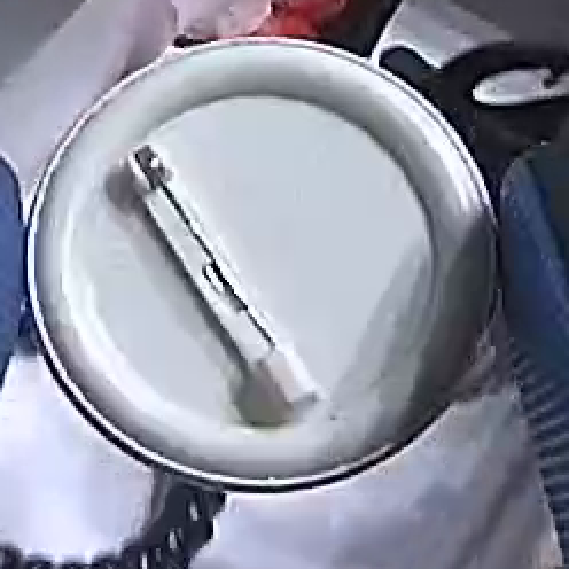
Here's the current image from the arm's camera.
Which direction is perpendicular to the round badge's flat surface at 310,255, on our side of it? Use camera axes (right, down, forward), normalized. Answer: x=-0.02, y=-0.24, z=-0.97
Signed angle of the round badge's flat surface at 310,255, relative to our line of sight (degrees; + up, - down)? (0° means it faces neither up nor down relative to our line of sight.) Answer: 15
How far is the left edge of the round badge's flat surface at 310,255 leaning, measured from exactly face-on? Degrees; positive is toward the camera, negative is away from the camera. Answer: 0
